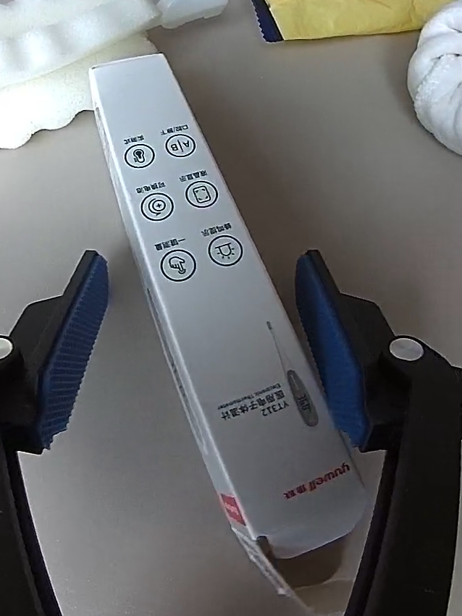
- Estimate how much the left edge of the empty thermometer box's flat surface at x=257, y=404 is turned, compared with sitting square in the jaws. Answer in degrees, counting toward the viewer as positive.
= 2
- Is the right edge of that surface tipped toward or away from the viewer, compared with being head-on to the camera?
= Away from the viewer
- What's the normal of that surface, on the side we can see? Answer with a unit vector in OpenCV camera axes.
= [0.10, -0.34, -0.93]
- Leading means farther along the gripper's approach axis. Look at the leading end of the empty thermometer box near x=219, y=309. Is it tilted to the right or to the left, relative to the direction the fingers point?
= To the left
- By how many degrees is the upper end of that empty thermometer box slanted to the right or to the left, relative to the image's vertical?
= To the left by 22 deg
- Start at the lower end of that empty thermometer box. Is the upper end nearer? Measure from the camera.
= No
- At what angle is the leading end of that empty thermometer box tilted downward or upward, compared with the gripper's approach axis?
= Upward by 39 deg
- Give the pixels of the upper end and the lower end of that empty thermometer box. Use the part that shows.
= x=123, y=54 and x=321, y=553
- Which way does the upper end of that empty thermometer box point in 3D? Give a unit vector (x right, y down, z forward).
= [-0.36, -0.90, 0.26]
